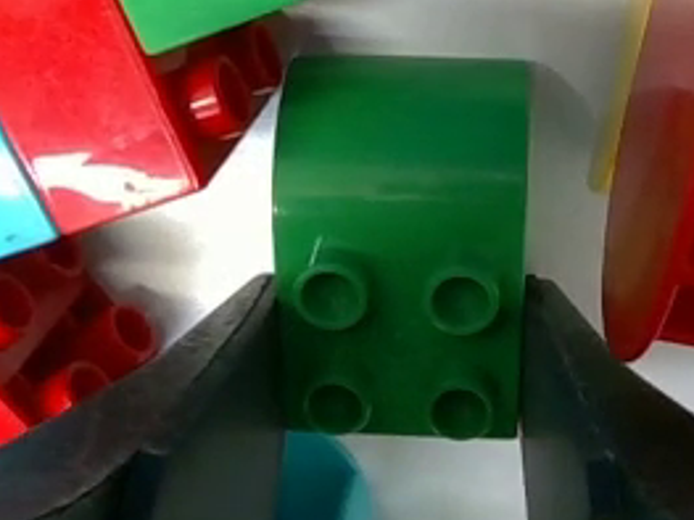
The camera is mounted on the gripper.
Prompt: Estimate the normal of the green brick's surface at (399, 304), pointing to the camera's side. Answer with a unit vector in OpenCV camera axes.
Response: [-0.13, 0.46, -0.88]

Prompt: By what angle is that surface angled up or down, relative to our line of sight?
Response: Down by 30°

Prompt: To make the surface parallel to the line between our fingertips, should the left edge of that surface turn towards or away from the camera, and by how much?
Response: Turn it towards the camera by 2°

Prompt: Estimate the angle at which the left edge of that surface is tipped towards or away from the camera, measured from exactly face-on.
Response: Away by 6°

